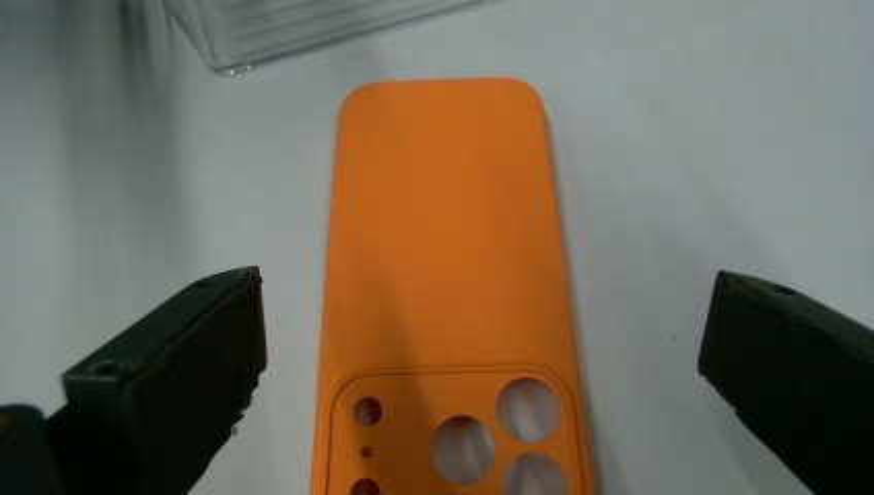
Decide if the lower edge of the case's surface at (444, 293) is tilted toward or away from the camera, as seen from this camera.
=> toward
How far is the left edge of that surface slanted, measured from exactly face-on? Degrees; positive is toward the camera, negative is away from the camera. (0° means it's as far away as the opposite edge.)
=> 0
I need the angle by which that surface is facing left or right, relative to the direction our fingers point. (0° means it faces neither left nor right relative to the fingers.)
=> left by 2°
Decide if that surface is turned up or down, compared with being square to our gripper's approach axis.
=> up
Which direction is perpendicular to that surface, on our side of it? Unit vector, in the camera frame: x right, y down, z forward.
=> x=-0.01, y=-0.40, z=-0.91
